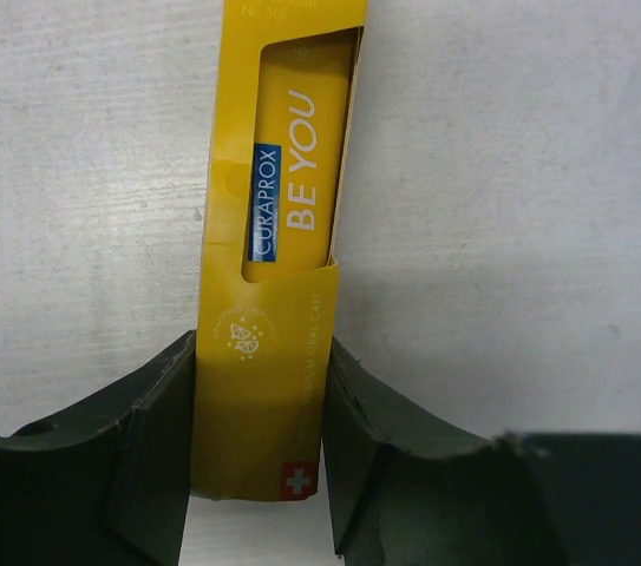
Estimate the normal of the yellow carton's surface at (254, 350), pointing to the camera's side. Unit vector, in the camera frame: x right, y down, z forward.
(0.14, 0.07, -0.99)
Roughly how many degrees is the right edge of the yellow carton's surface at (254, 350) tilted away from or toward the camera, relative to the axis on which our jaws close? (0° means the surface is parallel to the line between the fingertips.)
4° away
